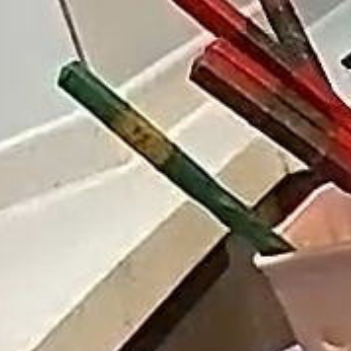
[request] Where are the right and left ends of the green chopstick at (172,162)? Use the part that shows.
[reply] (283,255) and (63,68)
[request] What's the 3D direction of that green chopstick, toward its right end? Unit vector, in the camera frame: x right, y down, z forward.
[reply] [0.76, 0.63, 0.16]
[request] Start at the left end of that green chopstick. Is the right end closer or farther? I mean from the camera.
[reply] farther
